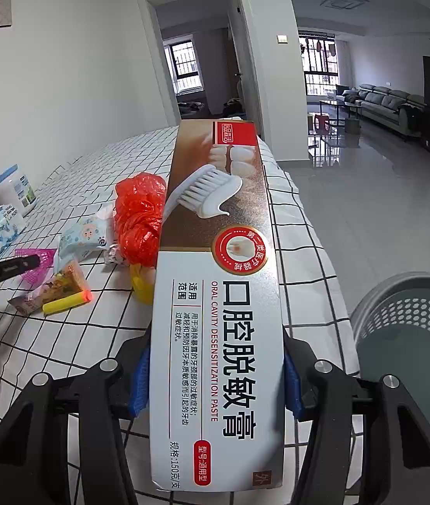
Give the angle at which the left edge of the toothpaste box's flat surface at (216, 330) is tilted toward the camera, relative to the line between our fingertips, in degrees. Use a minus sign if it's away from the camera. 0
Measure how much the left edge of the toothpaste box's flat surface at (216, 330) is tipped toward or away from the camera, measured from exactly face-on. toward the camera by 1 degree
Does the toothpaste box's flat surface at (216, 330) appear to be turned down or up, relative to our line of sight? up
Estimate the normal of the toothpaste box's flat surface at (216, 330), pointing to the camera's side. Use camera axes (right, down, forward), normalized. [0.01, -0.45, -0.89]
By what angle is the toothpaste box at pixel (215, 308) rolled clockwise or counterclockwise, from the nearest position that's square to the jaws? clockwise by 2 degrees
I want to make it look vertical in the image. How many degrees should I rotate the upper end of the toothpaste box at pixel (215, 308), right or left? turn it left by 1 degree
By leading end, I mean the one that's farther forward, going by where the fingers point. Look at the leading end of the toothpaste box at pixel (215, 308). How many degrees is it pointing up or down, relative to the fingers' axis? up by 52 degrees
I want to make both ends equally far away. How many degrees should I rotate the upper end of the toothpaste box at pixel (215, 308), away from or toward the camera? turn it toward the camera by 27 degrees
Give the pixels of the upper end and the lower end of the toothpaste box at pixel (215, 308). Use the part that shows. (219, 119) and (210, 493)
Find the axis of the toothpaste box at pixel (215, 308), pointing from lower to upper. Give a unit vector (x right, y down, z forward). [0.02, -0.89, 0.45]
